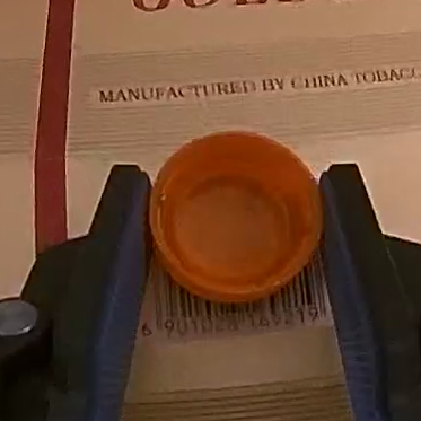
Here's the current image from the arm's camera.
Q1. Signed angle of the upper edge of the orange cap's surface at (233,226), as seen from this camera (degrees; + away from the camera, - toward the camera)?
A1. -6

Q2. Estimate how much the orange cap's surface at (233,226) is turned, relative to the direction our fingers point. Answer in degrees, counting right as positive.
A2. -1

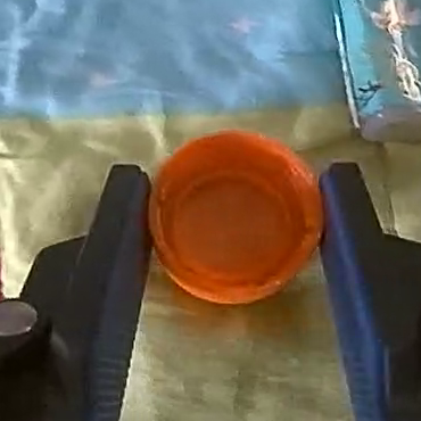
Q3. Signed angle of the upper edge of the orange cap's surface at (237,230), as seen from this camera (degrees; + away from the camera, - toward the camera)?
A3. 3

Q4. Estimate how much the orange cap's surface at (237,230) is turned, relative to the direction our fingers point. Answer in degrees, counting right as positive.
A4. 0

